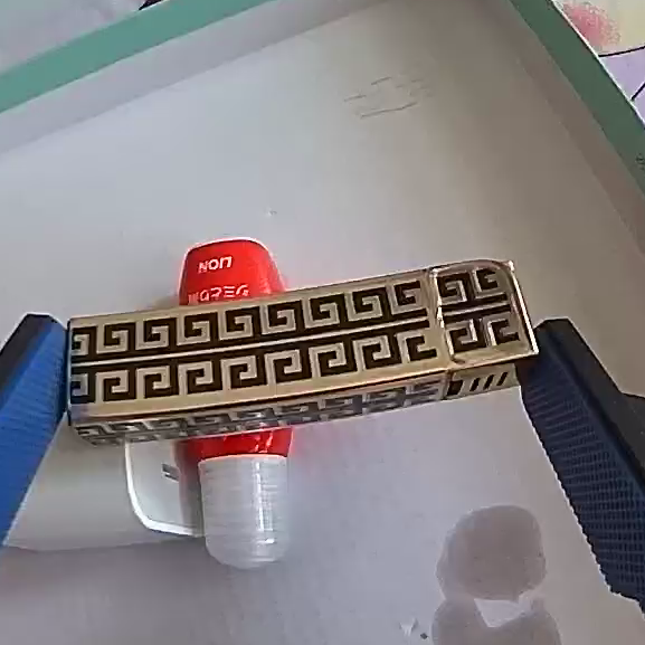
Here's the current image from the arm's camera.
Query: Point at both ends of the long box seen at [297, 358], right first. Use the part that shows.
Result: [527, 307] and [65, 391]
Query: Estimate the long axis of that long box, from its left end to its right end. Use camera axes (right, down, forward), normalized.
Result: (0.98, -0.19, -0.02)
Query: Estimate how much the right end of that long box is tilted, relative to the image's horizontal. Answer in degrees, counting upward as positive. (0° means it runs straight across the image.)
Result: 10
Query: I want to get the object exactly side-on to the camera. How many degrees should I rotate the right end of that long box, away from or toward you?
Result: Turn it away from me by 4 deg
